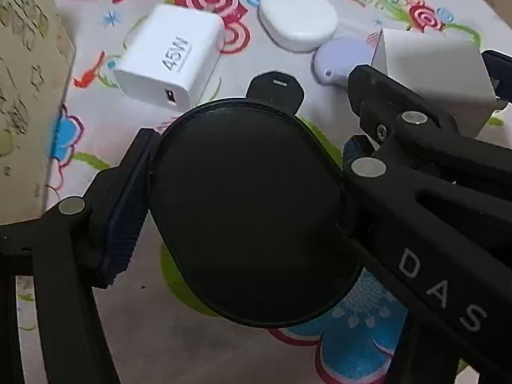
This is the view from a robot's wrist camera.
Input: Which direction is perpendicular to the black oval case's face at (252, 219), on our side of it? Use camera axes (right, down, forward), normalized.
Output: [0.01, -0.24, -0.97]
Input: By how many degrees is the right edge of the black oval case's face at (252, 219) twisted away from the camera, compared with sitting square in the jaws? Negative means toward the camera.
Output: -1
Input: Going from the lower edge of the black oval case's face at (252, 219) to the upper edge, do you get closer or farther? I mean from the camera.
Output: farther
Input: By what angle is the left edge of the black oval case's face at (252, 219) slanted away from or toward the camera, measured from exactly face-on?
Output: 0°
